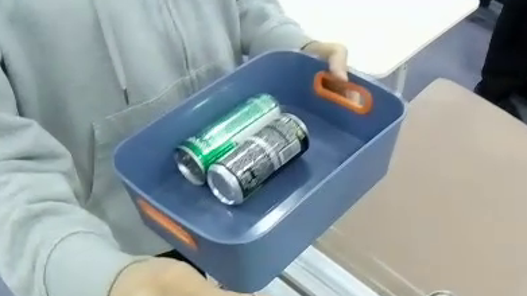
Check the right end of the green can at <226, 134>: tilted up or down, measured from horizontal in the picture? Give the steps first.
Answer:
Ends: right <275, 99>; left <178, 169>
Result: up
